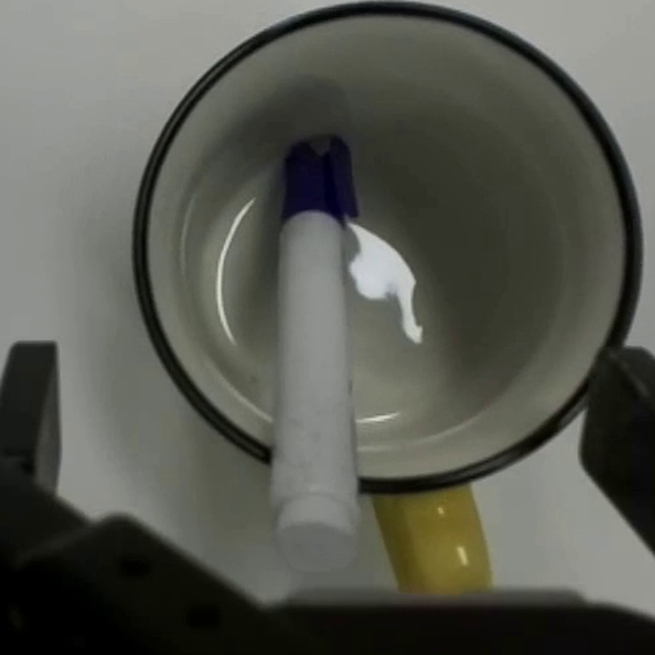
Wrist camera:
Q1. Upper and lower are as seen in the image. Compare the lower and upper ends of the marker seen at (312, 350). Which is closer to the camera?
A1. lower

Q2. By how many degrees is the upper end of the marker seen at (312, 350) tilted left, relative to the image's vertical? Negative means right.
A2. 0

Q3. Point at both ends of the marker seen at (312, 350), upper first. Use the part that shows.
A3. (311, 136) and (314, 572)

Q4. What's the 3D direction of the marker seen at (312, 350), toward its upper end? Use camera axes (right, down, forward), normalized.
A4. (-0.01, -0.64, 0.77)

